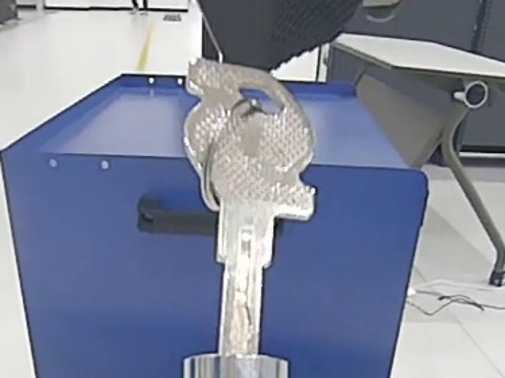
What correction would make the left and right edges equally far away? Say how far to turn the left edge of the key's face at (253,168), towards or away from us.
turn it away from us by 9 degrees
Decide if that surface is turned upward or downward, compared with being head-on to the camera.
up
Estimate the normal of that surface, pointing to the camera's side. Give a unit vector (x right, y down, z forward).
(0.14, -0.46, -0.88)
